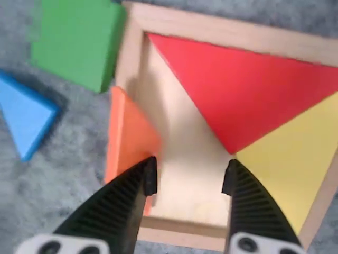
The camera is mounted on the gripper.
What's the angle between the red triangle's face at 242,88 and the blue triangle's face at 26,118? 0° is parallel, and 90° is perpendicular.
2°
